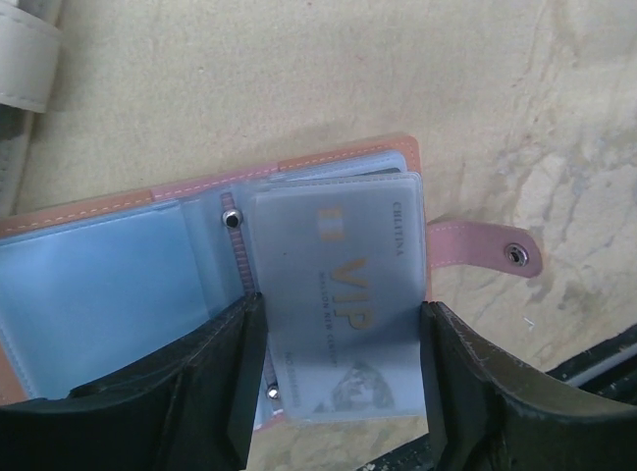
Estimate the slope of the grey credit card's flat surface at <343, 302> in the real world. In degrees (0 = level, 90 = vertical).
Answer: 28°.
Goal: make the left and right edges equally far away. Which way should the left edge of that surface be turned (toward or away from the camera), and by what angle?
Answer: Turn it 4° toward the camera.
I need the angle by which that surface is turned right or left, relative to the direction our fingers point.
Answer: 2° left.
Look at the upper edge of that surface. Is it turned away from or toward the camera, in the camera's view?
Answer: Toward.
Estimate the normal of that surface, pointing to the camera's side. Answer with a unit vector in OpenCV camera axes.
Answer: (-0.12, 0.33, -0.94)
